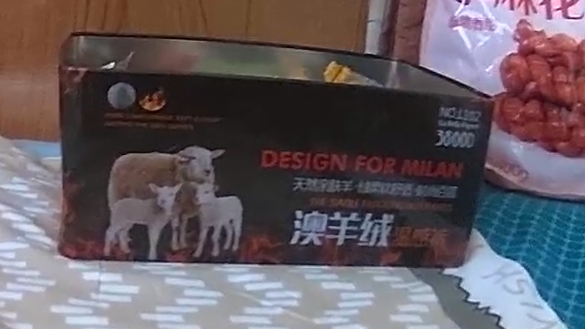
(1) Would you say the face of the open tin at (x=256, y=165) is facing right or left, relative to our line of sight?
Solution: Right
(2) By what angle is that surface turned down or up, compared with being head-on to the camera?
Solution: 18° down
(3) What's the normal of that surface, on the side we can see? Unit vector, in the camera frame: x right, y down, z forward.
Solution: [0.28, 0.30, -0.91]
